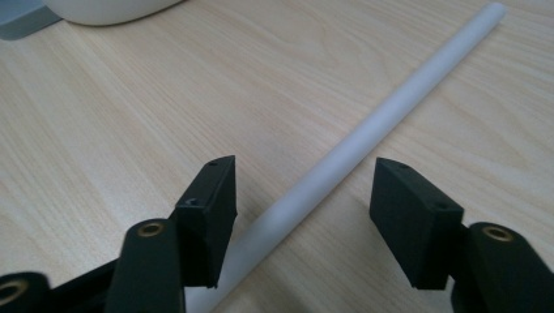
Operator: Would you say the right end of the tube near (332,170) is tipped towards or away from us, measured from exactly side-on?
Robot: Away.
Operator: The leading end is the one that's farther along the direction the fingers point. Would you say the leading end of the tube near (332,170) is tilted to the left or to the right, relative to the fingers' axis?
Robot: Right.
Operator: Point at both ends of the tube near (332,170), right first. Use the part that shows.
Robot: (501,5) and (187,310)
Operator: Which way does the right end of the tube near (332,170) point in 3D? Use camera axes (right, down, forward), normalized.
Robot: x=0.71, y=-0.62, z=0.33
